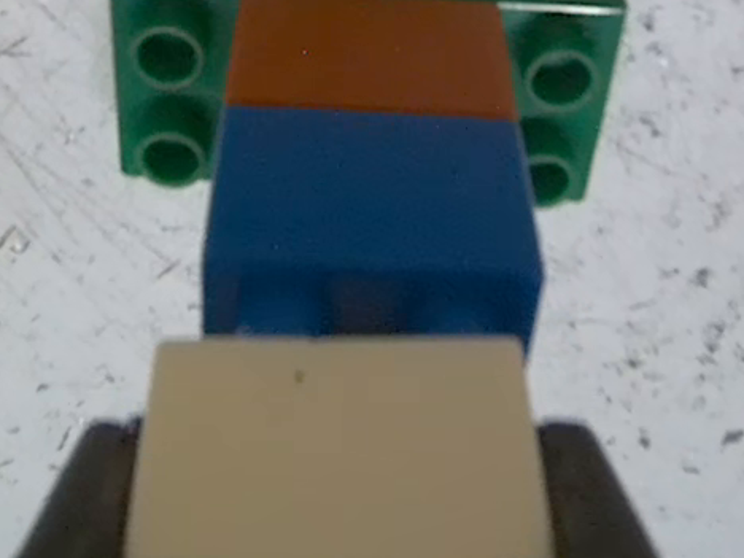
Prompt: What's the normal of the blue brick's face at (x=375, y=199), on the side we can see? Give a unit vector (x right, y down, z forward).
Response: (0.06, -0.59, -0.81)

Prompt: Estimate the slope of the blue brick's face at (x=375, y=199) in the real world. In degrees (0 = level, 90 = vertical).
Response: 86°

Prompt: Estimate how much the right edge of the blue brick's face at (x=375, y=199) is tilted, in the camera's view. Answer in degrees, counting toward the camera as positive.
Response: -4

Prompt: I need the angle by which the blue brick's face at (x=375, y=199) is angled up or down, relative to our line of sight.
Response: 40° up

